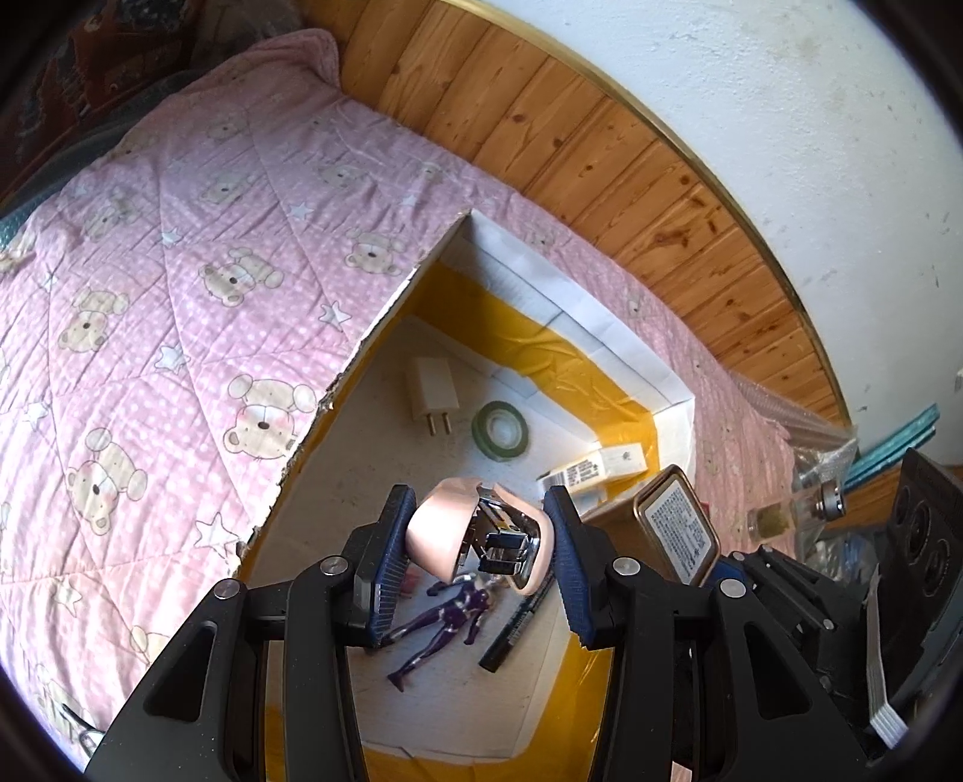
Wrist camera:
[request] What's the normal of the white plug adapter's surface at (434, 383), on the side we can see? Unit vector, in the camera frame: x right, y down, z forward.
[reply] x=0.55, y=-0.39, z=-0.74
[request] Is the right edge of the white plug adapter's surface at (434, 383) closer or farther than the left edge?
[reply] farther
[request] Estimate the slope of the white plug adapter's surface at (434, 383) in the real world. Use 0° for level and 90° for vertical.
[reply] 3 degrees
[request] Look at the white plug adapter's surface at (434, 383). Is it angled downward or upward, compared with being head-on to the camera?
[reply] up
